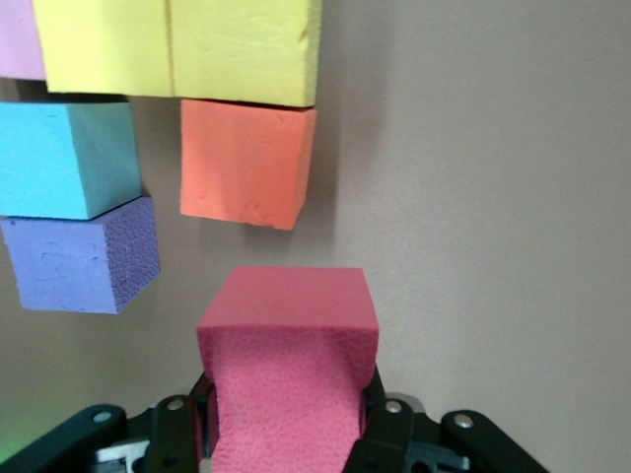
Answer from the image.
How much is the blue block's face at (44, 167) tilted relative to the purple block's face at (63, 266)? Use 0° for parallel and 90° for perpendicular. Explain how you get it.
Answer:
Normal (right, down, forward): (-0.06, 0.32, -0.94)
Other normal: (-0.07, 0.35, -0.94)
Result: 2°
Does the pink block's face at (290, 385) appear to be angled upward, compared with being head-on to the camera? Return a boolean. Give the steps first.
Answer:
Normal (right, down, forward): (-0.01, 0.28, -0.96)
Result: false
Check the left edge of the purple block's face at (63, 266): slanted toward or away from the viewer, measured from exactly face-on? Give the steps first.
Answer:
Normal (right, down, forward): (-0.07, 0.35, -0.94)
Result: away
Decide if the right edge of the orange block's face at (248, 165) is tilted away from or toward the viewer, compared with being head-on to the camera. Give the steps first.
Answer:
Normal (right, down, forward): (-0.12, 0.34, -0.93)
Result: toward
